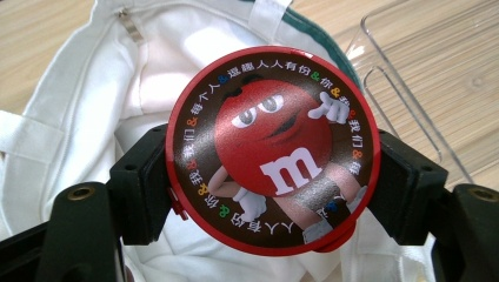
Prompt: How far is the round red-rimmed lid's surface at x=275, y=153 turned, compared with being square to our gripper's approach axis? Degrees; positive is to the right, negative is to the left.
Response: 0

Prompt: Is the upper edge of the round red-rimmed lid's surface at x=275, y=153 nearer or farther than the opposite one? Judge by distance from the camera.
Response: Farther.

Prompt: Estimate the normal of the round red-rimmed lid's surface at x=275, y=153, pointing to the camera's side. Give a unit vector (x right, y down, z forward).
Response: x=0.00, y=-0.19, z=-0.98

